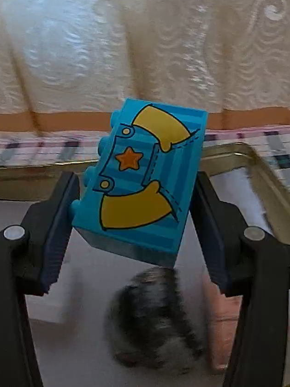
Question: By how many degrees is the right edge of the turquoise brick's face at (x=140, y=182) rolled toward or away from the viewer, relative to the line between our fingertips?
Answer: 5 degrees toward

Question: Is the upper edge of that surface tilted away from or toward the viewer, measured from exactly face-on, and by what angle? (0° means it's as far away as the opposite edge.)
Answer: 27 degrees away

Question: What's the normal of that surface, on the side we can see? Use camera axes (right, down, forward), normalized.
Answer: x=-0.05, y=-0.42, z=-0.91

